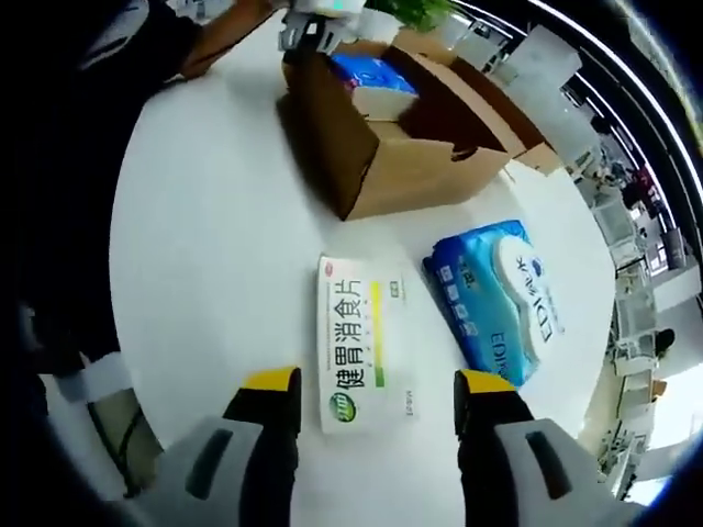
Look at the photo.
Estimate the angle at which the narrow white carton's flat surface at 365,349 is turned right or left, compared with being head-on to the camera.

right by 16 deg

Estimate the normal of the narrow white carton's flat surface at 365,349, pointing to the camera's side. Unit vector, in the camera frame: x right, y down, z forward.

[0.23, -0.37, -0.90]

